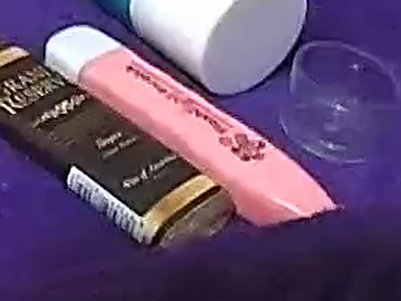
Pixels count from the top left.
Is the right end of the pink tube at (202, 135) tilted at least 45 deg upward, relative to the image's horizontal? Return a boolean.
False

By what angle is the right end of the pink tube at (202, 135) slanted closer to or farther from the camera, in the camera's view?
24 deg closer

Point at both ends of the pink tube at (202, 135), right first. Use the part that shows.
(320, 227) and (80, 47)

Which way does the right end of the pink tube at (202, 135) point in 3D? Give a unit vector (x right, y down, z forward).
(0.73, 0.56, -0.38)

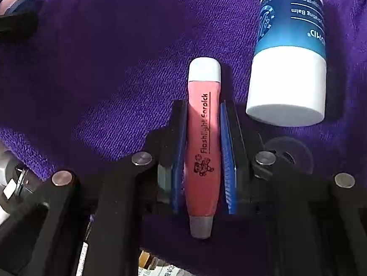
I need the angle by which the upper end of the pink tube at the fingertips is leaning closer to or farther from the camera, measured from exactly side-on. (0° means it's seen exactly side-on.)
8 deg farther

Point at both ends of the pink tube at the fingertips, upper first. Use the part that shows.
(204, 57) and (201, 238)

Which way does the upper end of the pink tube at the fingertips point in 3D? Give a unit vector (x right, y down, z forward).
(0.04, -0.99, 0.16)

